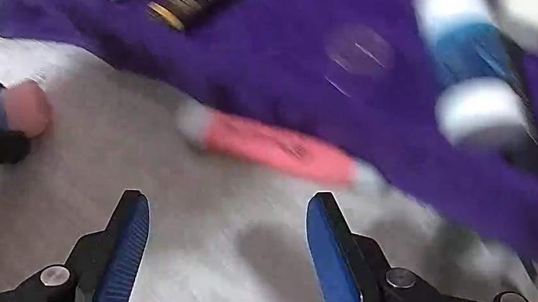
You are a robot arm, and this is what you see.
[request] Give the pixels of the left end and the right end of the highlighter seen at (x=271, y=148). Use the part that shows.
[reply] (x=177, y=117) and (x=365, y=177)
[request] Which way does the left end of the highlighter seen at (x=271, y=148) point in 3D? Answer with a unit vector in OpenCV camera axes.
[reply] (-0.94, -0.30, 0.16)
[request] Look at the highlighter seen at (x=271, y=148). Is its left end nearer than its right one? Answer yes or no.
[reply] no
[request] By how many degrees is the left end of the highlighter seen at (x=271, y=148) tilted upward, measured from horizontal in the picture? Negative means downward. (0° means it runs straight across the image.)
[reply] 18
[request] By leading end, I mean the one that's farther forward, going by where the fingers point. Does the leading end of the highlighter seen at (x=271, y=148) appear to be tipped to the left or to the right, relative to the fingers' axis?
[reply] left
